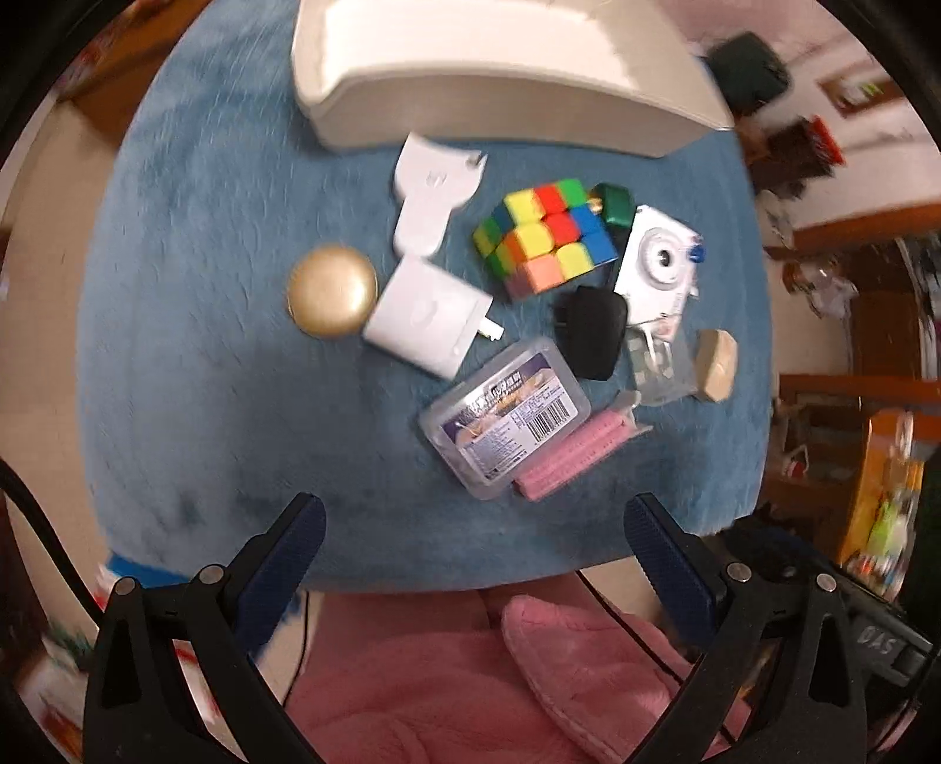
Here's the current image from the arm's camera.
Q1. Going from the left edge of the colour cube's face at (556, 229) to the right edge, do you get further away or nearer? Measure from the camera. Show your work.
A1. Normal (right, down, forward): [0.26, 0.00, -0.97]
Result: Further away

